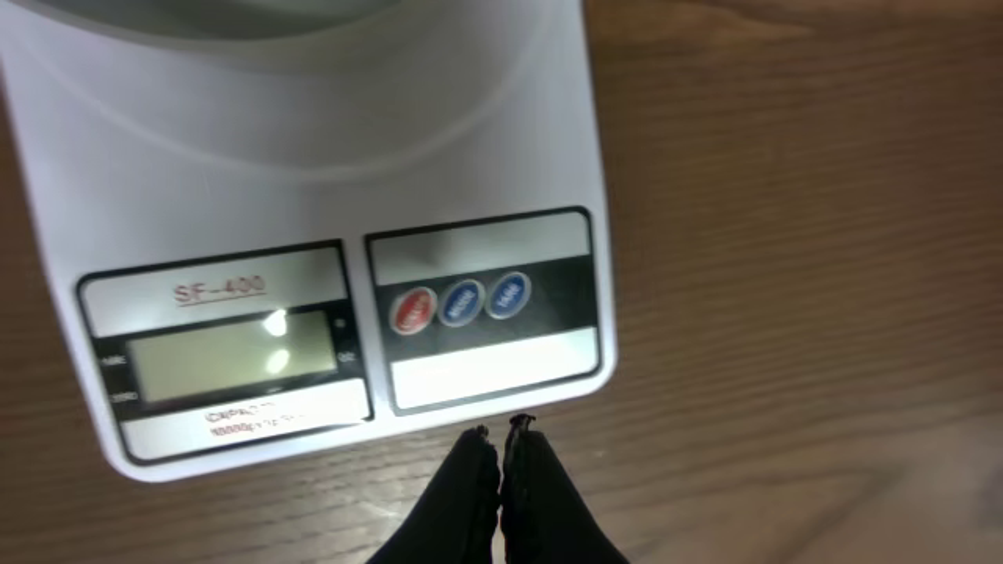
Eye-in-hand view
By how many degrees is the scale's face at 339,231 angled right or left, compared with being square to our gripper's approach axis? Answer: Right by 13°
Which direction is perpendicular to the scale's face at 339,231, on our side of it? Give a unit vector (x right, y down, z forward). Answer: x=0.21, y=0.20, z=-0.96
